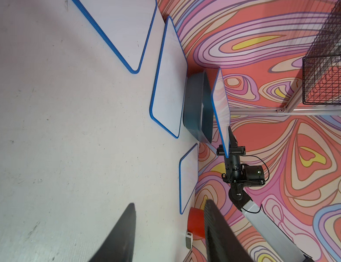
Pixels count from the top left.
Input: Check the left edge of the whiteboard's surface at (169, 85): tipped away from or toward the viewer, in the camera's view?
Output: toward the viewer
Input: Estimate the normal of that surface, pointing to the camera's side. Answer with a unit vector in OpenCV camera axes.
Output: [0.92, 0.03, -0.39]
